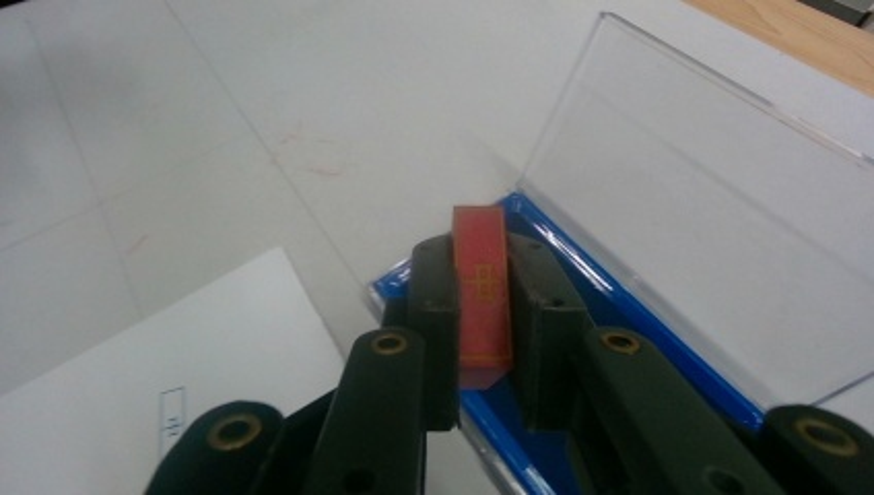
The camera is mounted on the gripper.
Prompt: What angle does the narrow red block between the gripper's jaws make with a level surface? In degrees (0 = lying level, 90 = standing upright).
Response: 4°.

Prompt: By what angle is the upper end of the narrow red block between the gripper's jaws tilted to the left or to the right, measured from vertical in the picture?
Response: Left by 4°.

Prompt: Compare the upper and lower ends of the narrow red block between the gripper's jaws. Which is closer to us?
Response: Lower.

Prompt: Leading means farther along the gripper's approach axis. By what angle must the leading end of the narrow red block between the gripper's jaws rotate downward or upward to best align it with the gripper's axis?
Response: Turn it down by 44°.

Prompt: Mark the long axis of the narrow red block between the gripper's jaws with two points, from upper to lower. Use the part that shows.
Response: (475,206) and (487,388)

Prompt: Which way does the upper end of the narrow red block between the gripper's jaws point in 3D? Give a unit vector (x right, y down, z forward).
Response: (-0.01, -0.88, 0.47)

